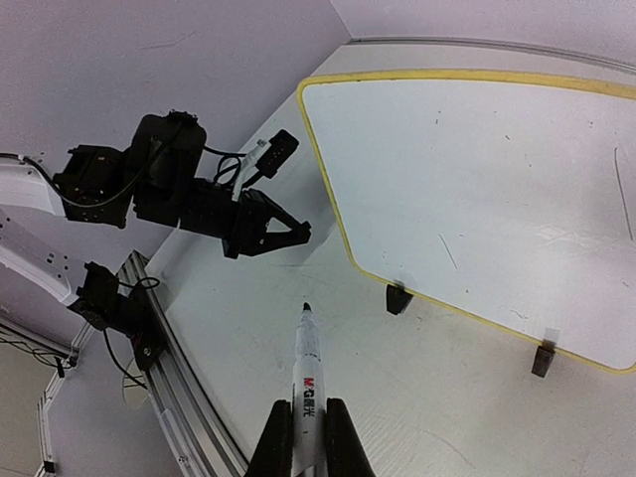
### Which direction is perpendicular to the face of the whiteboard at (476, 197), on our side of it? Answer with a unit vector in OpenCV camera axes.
(-0.64, 0.60, -0.48)

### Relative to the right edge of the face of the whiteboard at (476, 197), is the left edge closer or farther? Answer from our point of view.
farther

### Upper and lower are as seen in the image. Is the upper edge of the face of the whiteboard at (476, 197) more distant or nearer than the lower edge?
nearer

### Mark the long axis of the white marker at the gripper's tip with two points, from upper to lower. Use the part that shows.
(307, 303) and (310, 476)

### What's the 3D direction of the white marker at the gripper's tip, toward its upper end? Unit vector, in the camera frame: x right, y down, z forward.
(-0.04, -0.38, 0.92)

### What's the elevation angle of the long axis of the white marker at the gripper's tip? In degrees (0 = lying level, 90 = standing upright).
26 deg

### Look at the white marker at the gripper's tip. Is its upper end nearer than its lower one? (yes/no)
no

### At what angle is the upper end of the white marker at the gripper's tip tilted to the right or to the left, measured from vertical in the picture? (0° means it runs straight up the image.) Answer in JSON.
{"direction": "left", "degrees": 1}

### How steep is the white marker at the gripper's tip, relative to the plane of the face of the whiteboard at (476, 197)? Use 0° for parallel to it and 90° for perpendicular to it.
41 deg

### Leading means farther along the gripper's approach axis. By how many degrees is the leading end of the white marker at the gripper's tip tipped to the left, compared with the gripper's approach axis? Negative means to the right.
1

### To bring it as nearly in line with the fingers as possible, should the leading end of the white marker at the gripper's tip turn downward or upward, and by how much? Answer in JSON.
{"turn": "up", "degrees": 4}

